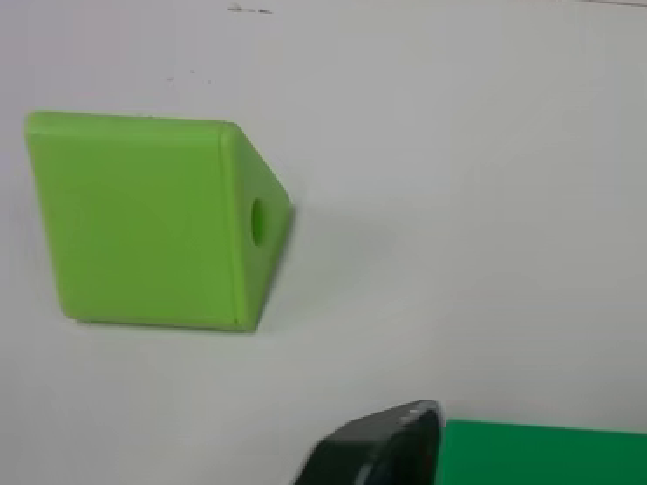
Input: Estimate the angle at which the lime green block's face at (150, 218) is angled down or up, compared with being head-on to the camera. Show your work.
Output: Normal (right, down, forward): (-0.14, 0.38, -0.91)
Result: Down by 23 degrees.
